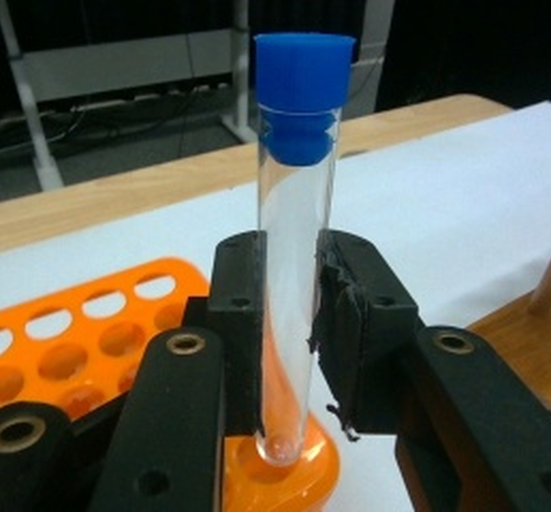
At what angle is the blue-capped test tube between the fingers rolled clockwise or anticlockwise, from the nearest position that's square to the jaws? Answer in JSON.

{"direction": "none", "degrees": 0}

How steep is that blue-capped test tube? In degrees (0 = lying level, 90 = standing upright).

83°.

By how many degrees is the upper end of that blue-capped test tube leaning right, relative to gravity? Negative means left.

-2

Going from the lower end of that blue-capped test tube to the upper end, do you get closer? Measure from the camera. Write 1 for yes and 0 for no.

1

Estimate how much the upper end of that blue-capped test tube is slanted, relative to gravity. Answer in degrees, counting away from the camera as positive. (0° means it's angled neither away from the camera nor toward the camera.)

7

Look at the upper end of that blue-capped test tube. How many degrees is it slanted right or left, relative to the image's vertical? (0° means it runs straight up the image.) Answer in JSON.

{"direction": "right", "degrees": 3}

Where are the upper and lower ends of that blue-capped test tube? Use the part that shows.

<303, 34> and <280, 464>

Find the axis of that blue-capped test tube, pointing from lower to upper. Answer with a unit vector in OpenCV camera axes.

[0.03, -0.85, -0.53]

